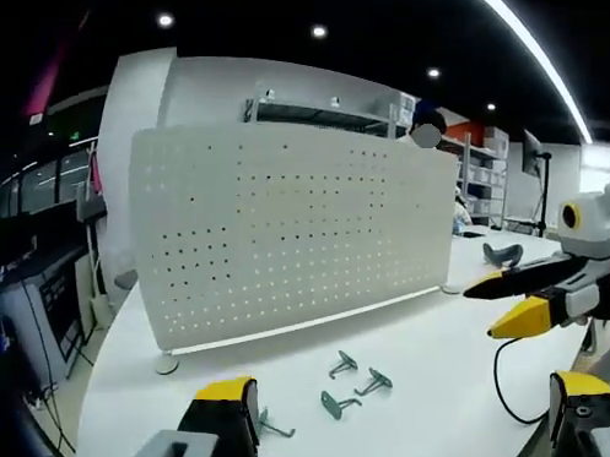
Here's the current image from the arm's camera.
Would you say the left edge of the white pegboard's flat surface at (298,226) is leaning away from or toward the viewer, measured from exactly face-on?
Toward.

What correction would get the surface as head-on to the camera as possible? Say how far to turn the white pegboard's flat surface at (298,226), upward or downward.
Turn it 8° up.

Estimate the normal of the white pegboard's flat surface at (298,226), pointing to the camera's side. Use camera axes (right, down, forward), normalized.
(0.34, 0.14, -0.93)

